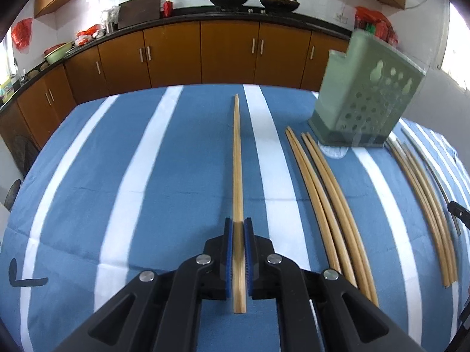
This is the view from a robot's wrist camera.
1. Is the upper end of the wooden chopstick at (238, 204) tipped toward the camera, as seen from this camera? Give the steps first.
Ends: upper (236, 94); lower (240, 313)
Axis, lower to upper (right, down, forward): x=-0.01, y=-0.76, z=0.65
Result: No
